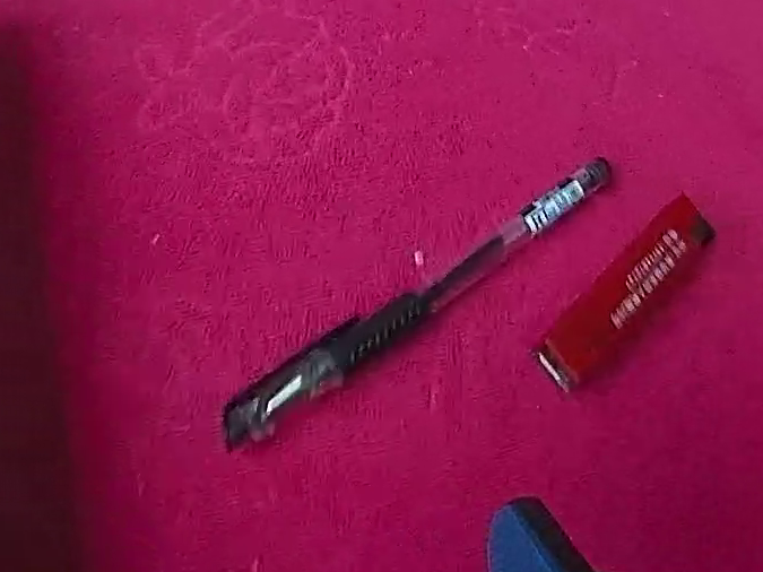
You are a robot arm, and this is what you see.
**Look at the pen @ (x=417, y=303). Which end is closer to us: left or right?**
left

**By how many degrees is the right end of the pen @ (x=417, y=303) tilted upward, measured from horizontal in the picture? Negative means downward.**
34

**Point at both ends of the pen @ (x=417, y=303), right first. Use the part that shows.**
(x=611, y=167) and (x=218, y=434)

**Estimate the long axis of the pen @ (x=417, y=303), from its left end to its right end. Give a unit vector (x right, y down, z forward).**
[0.78, -0.51, 0.36]

